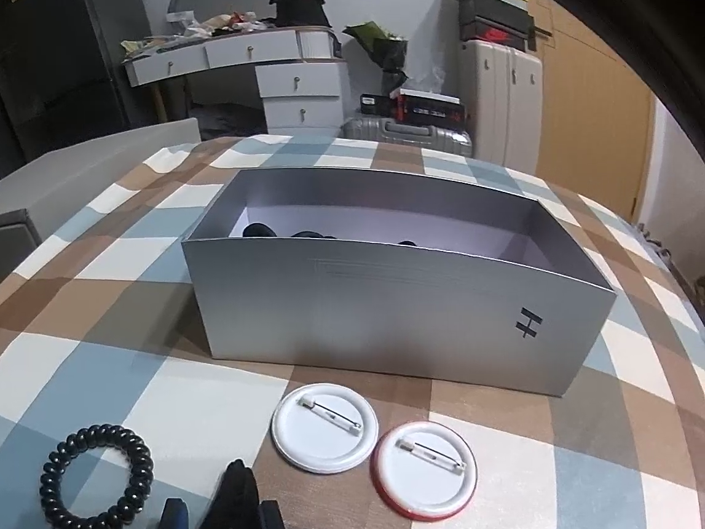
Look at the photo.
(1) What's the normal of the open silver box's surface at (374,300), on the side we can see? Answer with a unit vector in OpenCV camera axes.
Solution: [-0.01, 0.50, -0.86]
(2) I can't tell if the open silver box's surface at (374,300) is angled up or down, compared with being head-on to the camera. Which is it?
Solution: down
